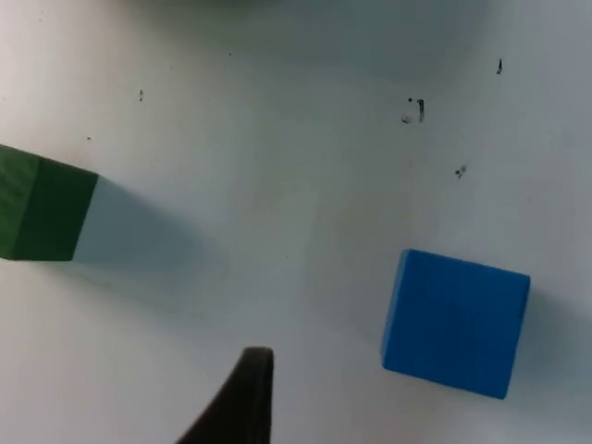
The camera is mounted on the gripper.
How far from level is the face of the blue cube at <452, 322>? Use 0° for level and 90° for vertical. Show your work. Normal (right, down, forward): [-0.16, -0.10, -0.98]
Up: [-0.14, -0.10, -0.98]
Result: 1°.
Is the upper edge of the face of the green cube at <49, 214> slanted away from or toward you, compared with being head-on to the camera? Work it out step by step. Normal (right, down, forward): [0.94, 0.29, -0.18]
Result: Toward.
